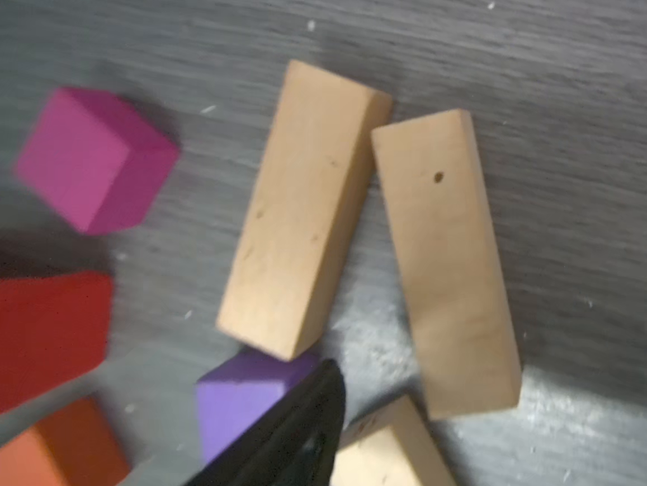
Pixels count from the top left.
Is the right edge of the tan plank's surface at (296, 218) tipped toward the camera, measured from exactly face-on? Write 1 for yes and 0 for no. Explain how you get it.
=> Normal (right, down, forward): x=-0.52, y=0.22, z=-0.82
Result: 1
